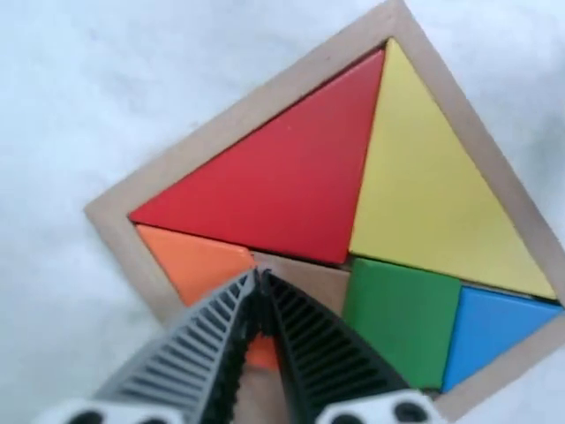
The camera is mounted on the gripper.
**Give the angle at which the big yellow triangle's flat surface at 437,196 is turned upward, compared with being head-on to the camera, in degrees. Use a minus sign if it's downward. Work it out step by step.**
Normal (right, down, forward): [0.05, 0.03, -1.00]
Result: 0

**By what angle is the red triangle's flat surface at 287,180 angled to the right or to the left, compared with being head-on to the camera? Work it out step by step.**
Normal (right, down, forward): [0.01, 0.02, -1.00]
Result: to the right by 1 degree

